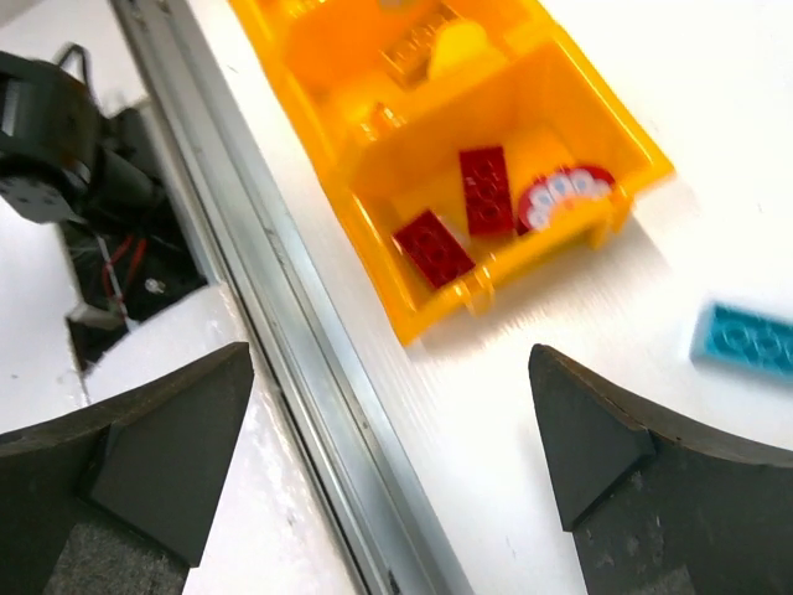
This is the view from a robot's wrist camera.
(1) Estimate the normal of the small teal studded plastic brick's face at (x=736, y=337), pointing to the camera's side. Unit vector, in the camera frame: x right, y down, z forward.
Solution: [-0.26, -0.27, -0.93]
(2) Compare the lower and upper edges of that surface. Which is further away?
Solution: Upper.
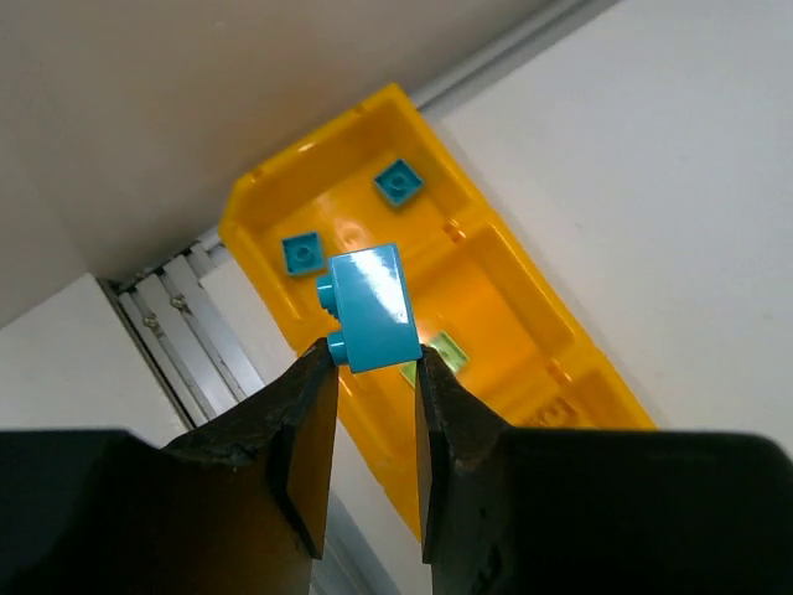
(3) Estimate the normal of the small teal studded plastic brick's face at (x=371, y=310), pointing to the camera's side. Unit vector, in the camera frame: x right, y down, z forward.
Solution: [-0.01, -0.11, -0.99]
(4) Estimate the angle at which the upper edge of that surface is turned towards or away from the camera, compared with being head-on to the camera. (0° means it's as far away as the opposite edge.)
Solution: Away by 5 degrees.
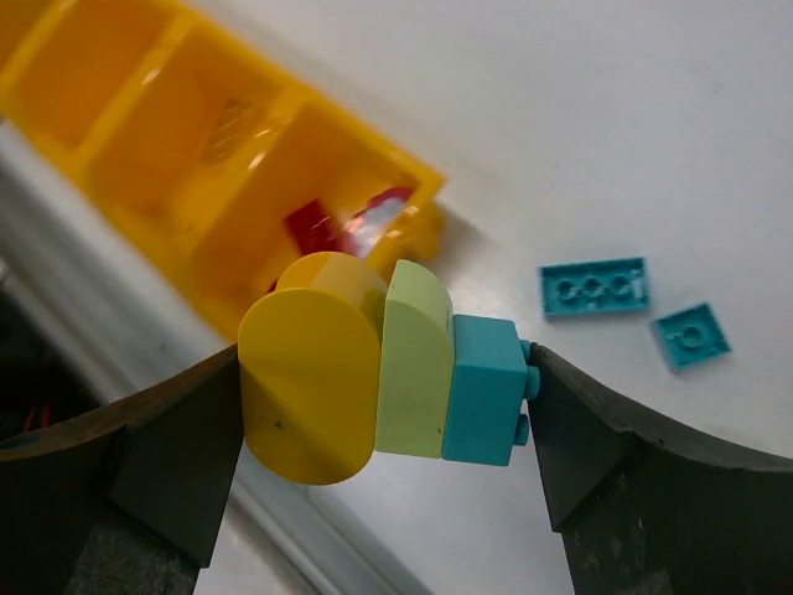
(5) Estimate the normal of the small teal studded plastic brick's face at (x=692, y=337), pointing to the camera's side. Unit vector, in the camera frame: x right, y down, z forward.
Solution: [-0.32, -0.15, -0.94]
